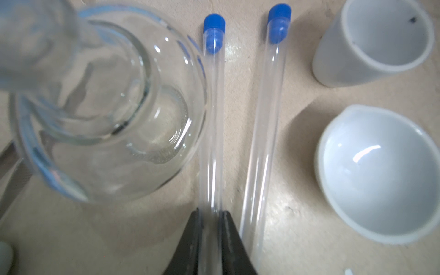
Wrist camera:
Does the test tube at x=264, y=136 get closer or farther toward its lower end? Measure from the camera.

Closer.

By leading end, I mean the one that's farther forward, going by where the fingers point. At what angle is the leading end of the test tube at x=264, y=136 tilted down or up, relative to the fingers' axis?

Up by 57°.

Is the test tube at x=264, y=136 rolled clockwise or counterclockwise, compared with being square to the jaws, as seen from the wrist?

Clockwise.

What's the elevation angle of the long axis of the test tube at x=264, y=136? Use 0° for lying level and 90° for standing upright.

2°.

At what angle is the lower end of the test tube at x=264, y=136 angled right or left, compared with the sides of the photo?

Left by 8°.

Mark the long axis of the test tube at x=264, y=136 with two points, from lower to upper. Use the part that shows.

x=245, y=265 and x=282, y=3

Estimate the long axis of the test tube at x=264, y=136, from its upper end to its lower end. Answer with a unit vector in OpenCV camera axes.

x=-0.18, y=0.98, z=-0.10

